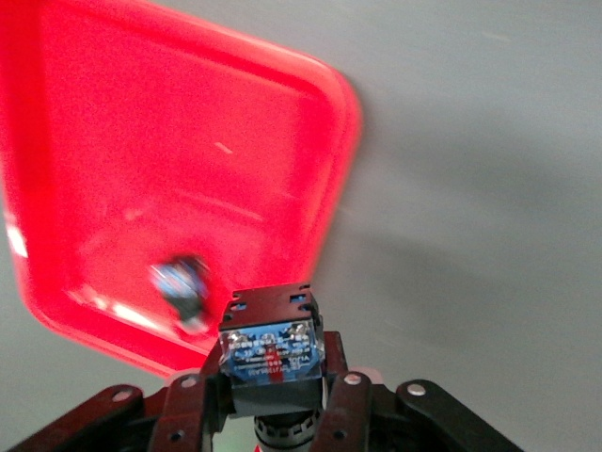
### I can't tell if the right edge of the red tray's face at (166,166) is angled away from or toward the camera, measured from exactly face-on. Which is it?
Toward

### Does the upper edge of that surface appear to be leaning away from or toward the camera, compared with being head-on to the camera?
Toward

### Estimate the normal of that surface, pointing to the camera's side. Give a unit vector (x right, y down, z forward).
(-0.24, 0.43, -0.87)

